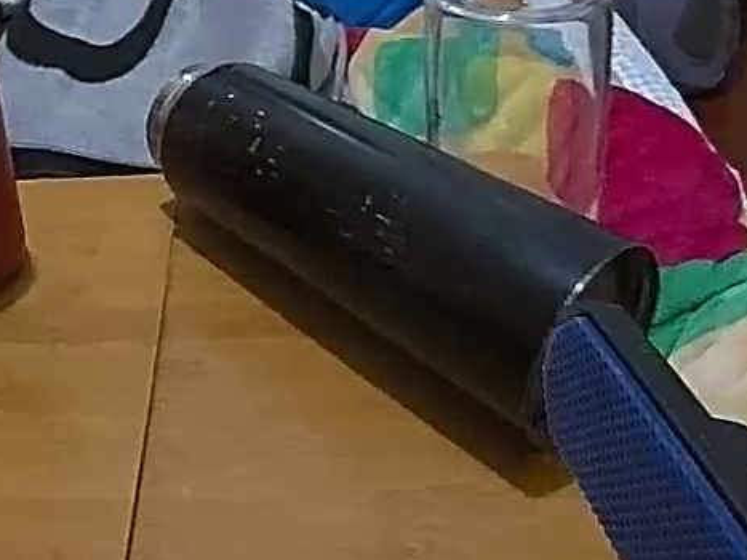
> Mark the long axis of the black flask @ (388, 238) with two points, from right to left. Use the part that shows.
(615, 379) and (159, 95)
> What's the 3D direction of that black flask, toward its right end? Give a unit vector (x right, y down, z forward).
x=0.66, y=0.45, z=-0.60
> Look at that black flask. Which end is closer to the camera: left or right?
right
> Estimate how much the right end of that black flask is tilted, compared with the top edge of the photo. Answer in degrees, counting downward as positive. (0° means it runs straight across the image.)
32
